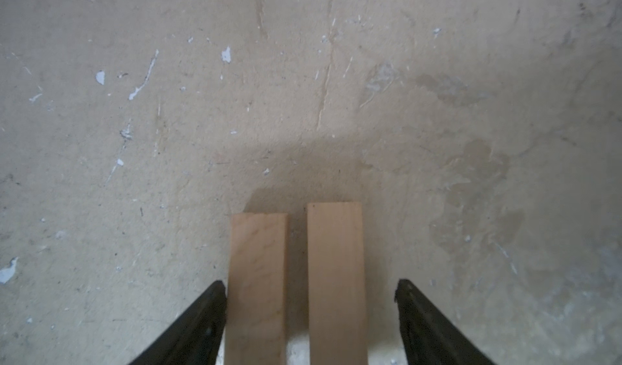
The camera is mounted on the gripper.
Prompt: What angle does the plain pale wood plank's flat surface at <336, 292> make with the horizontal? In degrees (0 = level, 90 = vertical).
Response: 1°.

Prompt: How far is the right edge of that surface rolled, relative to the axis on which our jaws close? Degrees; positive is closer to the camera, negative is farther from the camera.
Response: 1

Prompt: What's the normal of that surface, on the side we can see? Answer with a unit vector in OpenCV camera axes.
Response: x=0.00, y=-0.09, z=-1.00

